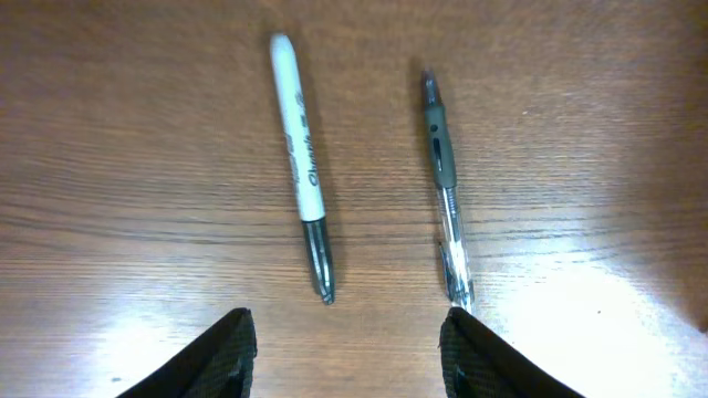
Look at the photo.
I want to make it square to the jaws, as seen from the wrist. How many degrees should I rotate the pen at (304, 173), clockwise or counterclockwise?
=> Turn it CW by 9 degrees
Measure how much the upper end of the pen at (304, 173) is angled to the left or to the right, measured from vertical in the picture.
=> Left by 11 degrees
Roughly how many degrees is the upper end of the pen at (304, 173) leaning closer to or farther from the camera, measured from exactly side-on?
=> Closer by 12 degrees
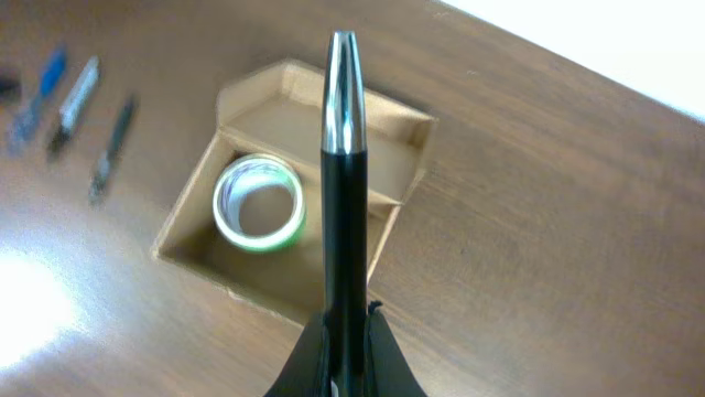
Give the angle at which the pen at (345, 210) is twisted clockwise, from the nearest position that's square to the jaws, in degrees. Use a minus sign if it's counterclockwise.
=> -1
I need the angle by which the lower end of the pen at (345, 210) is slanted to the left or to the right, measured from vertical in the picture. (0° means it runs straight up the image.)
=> Right by 1 degree
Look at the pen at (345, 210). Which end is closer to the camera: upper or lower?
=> Upper
